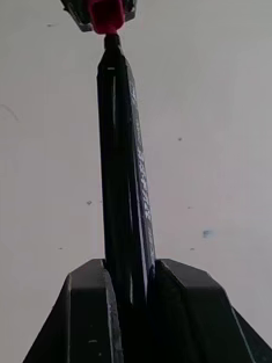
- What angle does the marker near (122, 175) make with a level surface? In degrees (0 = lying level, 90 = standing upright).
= 7 degrees
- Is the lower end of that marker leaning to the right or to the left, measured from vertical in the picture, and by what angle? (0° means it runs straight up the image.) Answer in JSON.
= {"direction": "right", "degrees": 5}
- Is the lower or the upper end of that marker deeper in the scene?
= the upper end
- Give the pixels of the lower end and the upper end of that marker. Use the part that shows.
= (134, 306) and (110, 33)
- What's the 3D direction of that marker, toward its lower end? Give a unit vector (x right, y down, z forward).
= [0.09, 0.87, -0.48]
